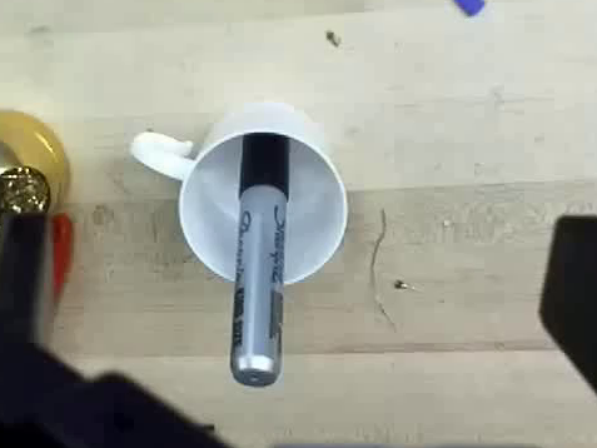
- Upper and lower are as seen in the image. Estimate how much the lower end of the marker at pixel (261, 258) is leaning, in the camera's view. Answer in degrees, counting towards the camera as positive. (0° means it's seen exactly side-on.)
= 32
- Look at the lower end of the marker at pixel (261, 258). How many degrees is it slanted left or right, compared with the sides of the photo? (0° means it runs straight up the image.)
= 3 degrees left.
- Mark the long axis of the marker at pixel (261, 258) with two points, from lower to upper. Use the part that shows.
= (254, 386) and (267, 134)
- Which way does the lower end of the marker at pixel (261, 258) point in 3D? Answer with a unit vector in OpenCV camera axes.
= x=-0.02, y=0.83, z=-0.56
